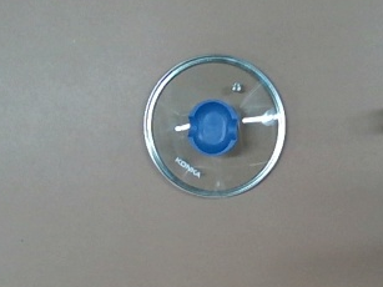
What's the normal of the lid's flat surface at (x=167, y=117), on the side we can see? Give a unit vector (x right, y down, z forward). (-0.08, 0.00, -1.00)
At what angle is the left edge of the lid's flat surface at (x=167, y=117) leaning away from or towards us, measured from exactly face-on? away from us by 7°
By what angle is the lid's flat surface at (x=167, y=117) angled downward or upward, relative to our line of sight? upward by 3°
